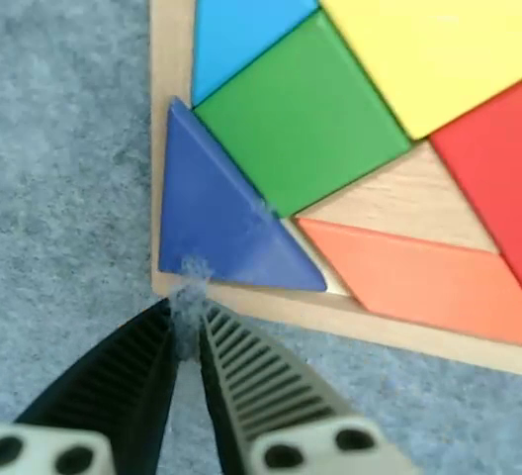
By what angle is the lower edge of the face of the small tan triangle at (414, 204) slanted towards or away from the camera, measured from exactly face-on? Away by 27 deg.
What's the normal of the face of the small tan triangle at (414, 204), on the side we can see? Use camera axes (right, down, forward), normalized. (-0.11, 0.51, -0.85)
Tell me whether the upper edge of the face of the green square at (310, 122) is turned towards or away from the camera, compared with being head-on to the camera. Towards.
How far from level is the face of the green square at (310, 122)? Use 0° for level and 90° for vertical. 0 deg.
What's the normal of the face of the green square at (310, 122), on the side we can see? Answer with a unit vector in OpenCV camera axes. (-0.12, 0.51, -0.85)
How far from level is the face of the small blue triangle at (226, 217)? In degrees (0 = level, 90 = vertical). 2 deg.
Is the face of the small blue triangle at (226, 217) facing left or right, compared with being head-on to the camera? Left.
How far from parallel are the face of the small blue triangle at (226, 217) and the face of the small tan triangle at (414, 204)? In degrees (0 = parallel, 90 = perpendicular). 2 deg.
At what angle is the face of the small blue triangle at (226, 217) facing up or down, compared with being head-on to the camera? Down by 30 deg.
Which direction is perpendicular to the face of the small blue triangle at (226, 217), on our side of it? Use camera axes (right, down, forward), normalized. (-0.09, 0.53, -0.84)
